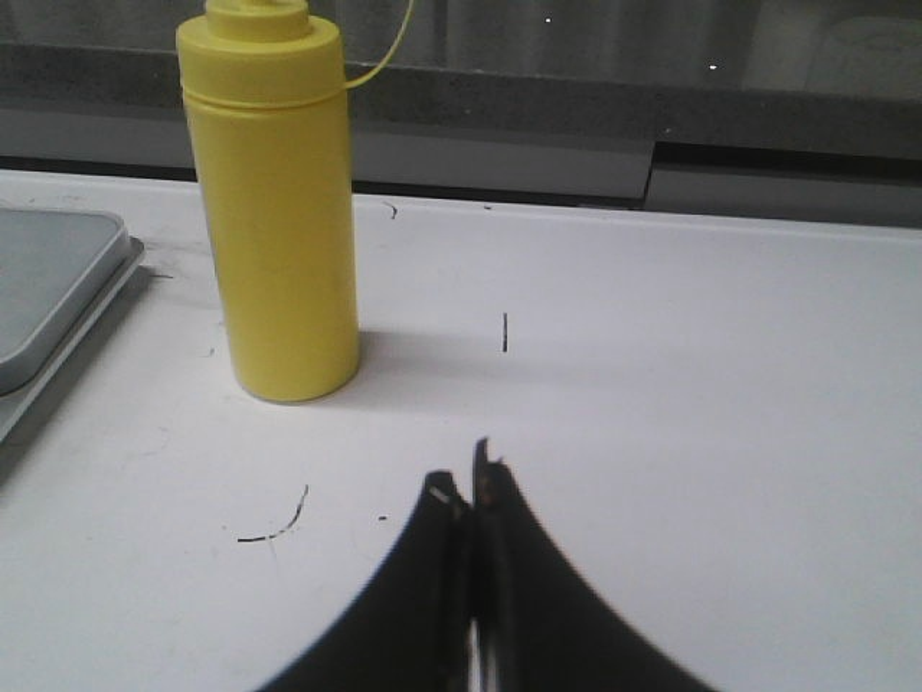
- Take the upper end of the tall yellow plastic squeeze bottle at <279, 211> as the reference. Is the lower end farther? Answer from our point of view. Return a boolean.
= True
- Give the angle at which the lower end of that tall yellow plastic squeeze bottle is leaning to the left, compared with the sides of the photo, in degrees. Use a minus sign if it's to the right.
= -8
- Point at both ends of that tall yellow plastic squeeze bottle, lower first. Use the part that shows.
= <304, 399> and <251, 0>
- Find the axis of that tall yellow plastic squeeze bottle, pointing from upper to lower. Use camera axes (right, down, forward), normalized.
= (-0.04, 0.78, 0.62)
